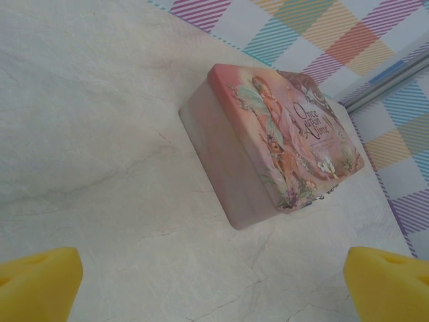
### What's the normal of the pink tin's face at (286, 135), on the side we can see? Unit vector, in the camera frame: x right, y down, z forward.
x=0.58, y=-0.44, z=-0.68

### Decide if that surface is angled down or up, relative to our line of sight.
Up.

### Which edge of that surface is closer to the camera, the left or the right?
The left edge.

